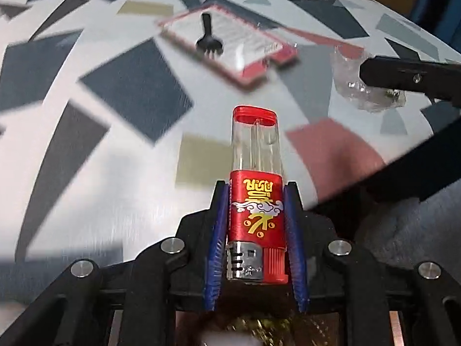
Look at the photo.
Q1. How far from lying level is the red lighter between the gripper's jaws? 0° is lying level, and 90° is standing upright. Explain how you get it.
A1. Ends: lower (257,284); upper (255,105)
Axis, upper to lower (right, down, forward): [-0.05, 0.82, -0.57]
Up: [0.09, -0.56, -0.82]
Result: 0 degrees

